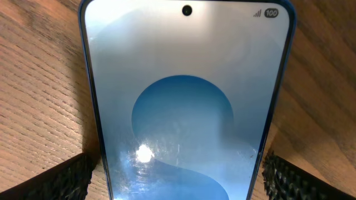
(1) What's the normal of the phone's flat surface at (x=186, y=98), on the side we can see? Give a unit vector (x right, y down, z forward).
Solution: [-0.01, 0.39, -0.92]
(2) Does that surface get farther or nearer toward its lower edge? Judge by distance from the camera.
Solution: Farther.
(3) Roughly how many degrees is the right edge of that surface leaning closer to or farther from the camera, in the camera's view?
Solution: 2 degrees farther.
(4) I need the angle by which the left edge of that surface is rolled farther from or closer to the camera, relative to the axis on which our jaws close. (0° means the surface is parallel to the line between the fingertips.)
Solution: 0 degrees.
